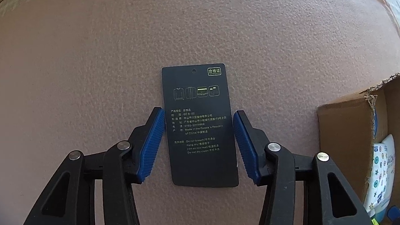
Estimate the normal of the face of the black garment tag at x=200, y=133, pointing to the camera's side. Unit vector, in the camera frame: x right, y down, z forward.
(0.04, -0.02, -1.00)
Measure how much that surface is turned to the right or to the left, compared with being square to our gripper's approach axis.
2° right.
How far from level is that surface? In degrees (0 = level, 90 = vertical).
2°.
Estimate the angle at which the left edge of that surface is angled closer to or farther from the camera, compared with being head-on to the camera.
3° closer.
